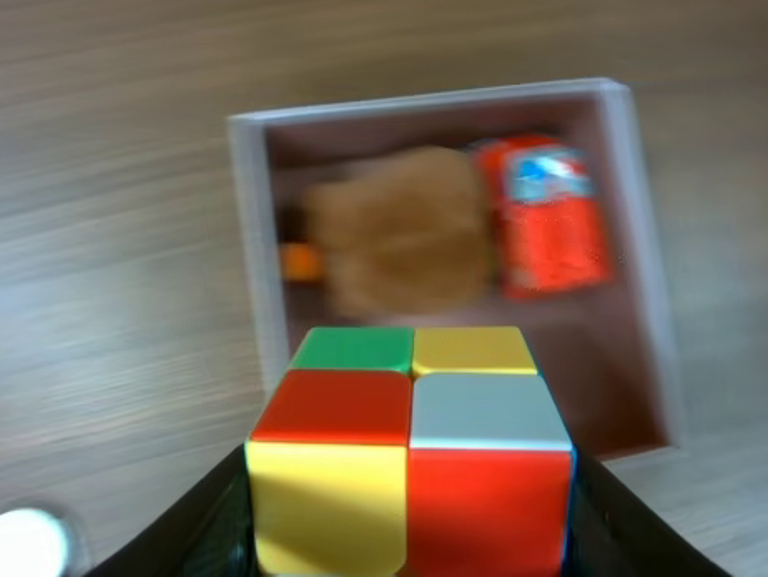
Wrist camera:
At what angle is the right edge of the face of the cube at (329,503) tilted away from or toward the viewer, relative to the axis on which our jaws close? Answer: toward by 1 degree
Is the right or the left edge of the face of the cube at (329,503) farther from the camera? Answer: left
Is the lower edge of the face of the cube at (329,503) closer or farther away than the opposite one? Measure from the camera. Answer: farther away
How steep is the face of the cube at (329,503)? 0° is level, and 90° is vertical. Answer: 22 degrees
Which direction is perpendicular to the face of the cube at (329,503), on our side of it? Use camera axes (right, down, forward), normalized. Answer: (-0.07, 0.29, -0.95)
